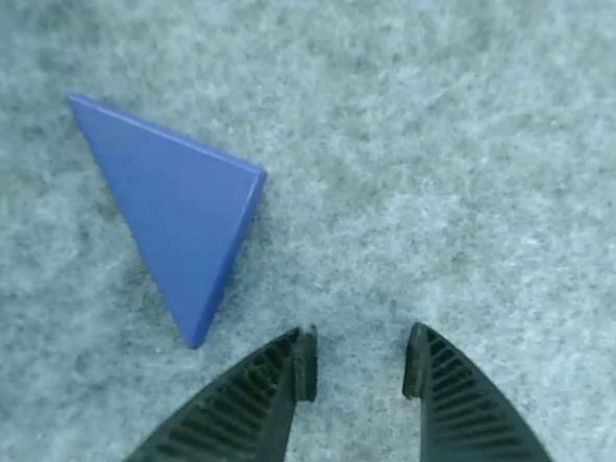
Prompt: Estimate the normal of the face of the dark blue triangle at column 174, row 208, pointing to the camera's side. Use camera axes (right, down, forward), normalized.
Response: (-0.04, 0.06, -1.00)

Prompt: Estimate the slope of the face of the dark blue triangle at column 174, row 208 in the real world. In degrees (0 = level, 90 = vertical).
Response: 2 degrees

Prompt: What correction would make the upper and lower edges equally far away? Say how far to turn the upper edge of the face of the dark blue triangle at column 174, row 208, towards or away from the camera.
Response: turn it away from the camera by 1 degree

